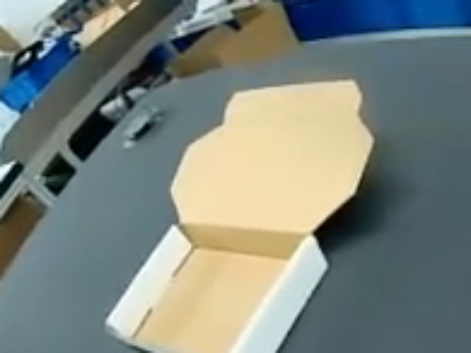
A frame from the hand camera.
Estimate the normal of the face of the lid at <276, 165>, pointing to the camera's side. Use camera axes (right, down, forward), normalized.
[-0.64, -0.47, -0.61]
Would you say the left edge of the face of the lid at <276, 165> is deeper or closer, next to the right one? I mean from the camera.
deeper
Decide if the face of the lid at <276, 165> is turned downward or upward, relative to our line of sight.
upward
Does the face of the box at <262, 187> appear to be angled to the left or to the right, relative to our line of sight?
to the left
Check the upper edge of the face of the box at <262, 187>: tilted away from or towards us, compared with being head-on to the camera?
away from us
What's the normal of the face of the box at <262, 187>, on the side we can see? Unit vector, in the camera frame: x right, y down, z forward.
[-0.65, -0.46, -0.61]
